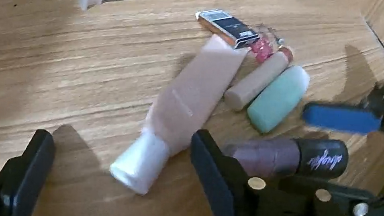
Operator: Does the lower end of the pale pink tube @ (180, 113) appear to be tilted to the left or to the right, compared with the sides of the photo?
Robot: To the left.
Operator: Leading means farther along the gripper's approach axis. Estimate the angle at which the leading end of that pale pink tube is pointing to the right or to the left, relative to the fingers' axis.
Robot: 41 degrees to the right.
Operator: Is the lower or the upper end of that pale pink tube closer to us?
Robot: The lower end.
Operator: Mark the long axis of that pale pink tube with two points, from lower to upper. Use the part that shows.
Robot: (123, 184) and (232, 38)
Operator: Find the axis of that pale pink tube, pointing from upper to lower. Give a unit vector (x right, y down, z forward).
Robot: [-0.43, 0.61, -0.67]
